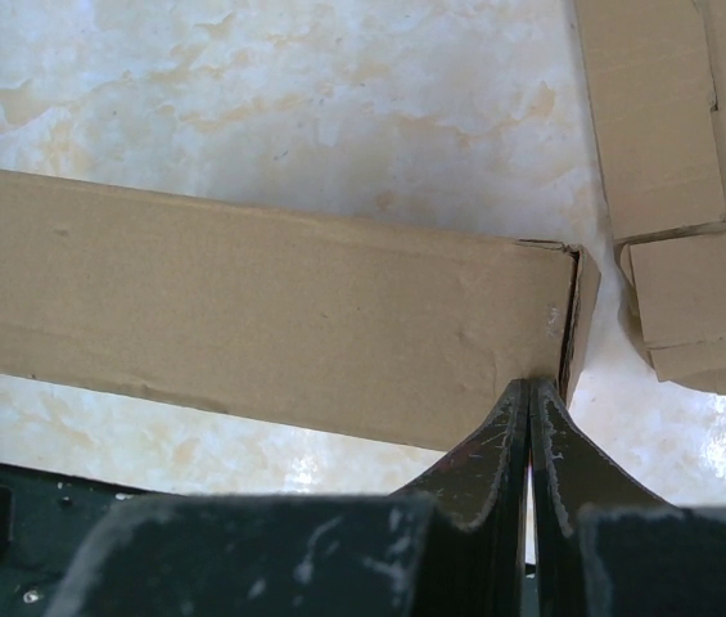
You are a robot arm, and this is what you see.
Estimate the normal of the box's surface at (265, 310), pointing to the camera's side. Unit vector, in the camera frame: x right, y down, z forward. [-0.40, -0.01, -0.91]
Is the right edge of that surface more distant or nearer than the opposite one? Nearer.
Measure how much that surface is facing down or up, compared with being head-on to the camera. 1 degree up.
